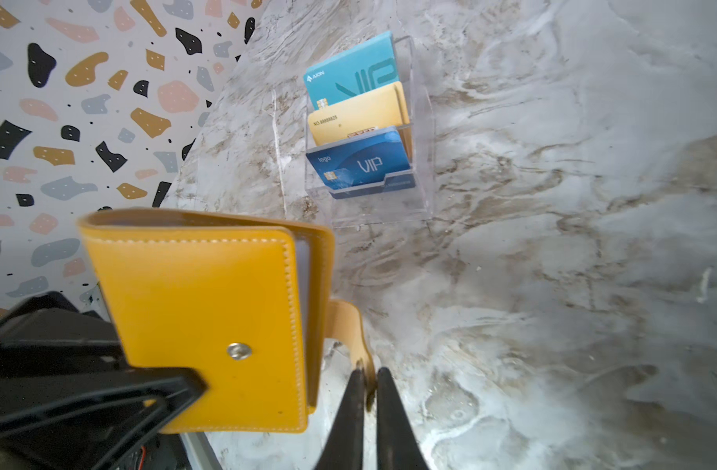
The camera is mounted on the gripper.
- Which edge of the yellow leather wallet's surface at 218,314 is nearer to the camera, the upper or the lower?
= upper
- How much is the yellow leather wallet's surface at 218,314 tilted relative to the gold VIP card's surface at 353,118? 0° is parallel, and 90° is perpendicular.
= 25 degrees
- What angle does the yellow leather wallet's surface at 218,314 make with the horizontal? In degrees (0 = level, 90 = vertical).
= 52 degrees
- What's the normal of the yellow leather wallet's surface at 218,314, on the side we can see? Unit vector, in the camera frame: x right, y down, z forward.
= x=0.00, y=0.43, z=-0.90
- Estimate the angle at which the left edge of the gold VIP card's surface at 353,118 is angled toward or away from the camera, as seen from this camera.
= 26 degrees away
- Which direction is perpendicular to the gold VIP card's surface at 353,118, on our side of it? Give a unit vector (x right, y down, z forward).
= x=-0.42, y=0.42, z=-0.81
